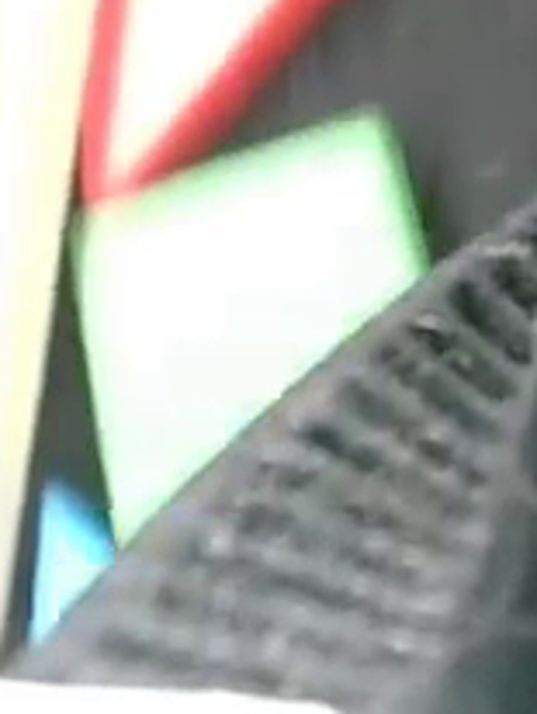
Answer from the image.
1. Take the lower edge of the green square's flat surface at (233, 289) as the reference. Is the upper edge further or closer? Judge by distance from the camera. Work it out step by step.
Normal (right, down, forward): [-0.32, -0.21, -0.92]
Result: further
